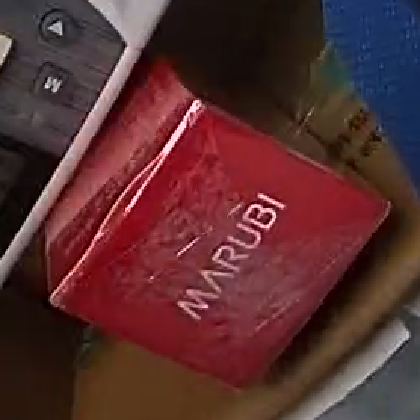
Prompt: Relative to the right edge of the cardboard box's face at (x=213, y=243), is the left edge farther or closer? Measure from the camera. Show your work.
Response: Normal (right, down, forward): [0.22, 0.32, -0.92]
Result: closer

